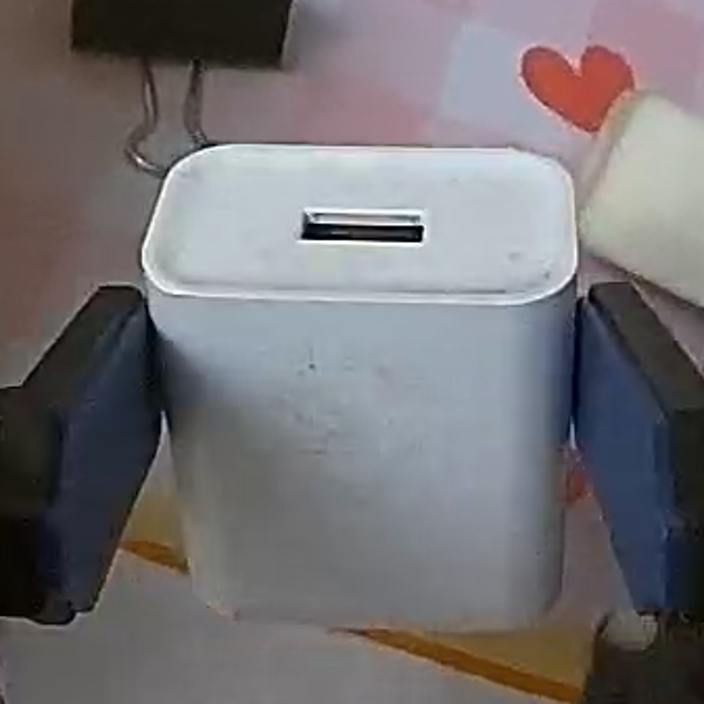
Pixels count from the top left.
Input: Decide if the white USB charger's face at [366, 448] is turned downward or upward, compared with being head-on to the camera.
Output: down
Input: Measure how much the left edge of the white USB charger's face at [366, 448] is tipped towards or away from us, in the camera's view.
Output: away by 4 degrees
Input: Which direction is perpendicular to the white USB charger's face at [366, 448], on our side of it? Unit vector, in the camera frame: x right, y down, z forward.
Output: [-0.06, 0.63, -0.78]
